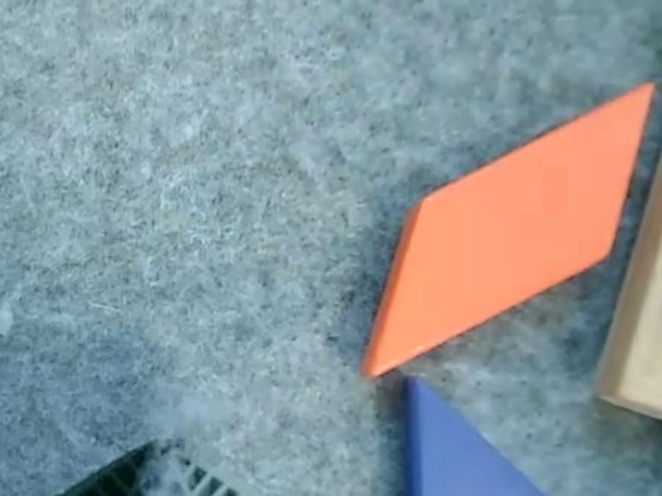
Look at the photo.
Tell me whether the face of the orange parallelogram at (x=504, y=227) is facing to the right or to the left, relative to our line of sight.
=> Right.
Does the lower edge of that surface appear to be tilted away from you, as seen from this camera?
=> No.
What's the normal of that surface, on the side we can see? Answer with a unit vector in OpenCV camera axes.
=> x=0.19, y=-0.21, z=-0.96
